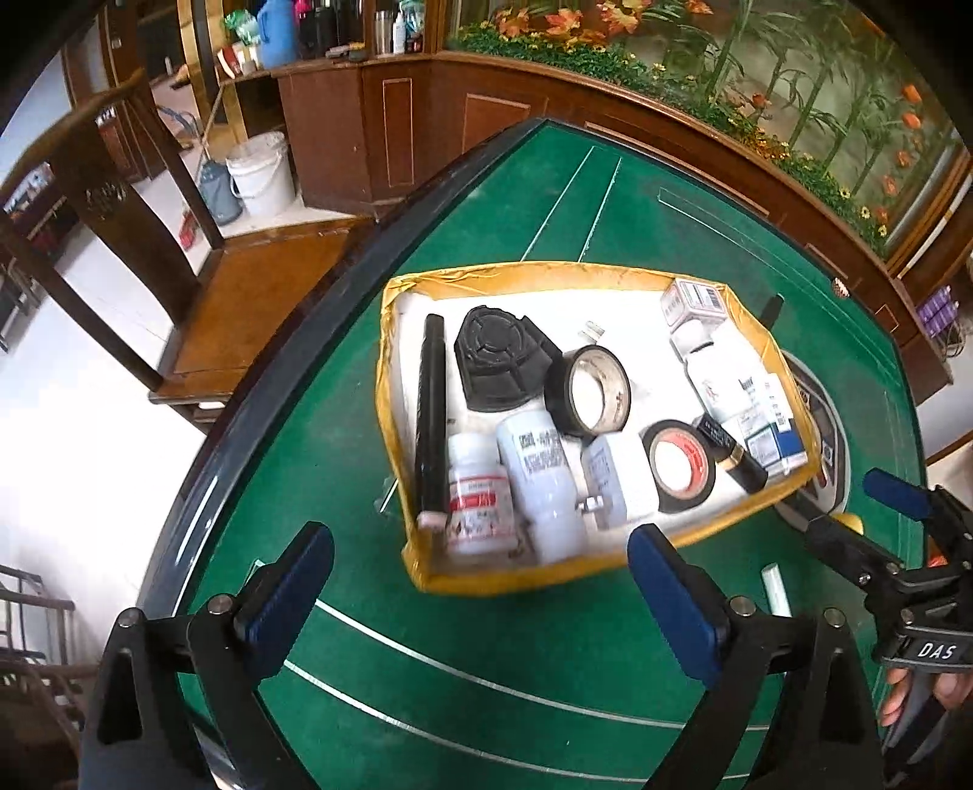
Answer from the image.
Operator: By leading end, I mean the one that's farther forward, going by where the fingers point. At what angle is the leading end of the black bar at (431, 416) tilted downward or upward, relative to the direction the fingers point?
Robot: up by 43°
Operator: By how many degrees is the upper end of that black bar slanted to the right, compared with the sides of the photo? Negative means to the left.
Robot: 1
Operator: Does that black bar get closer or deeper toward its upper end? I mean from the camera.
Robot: deeper
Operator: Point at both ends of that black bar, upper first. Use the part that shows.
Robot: (435, 313) and (431, 520)
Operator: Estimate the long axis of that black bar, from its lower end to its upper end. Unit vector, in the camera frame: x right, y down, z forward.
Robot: (-0.06, -0.81, 0.58)
